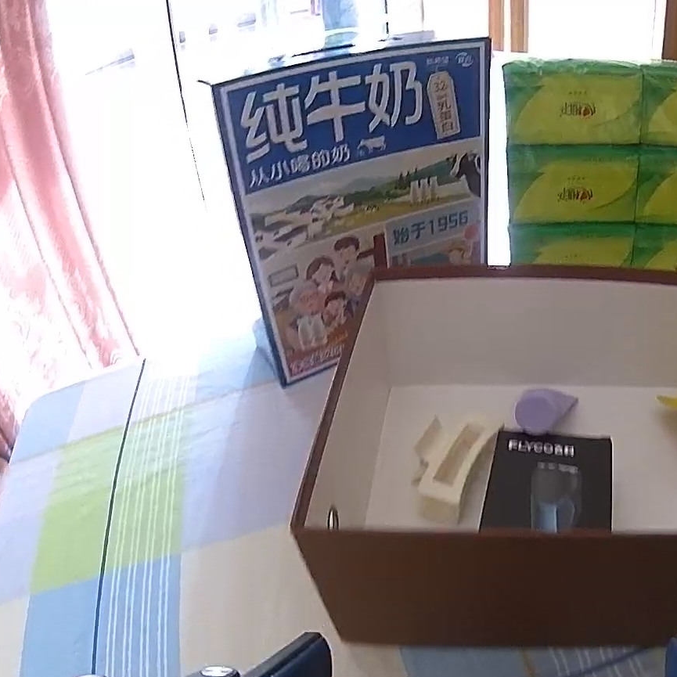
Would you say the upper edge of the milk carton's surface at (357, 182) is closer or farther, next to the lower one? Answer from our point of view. Closer
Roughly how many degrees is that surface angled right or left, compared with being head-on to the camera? Right by 24 deg
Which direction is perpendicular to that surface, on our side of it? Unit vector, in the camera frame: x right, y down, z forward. x=0.38, y=0.46, z=-0.80
